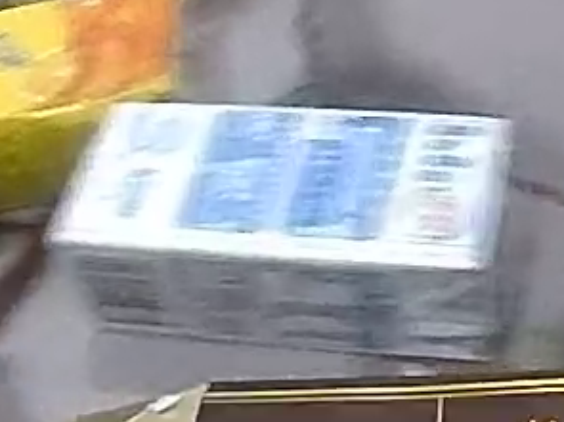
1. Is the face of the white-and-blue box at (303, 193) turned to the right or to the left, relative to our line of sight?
left
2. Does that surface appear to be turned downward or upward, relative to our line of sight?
up
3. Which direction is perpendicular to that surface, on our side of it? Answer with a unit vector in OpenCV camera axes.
x=-0.19, y=-0.66, z=-0.73
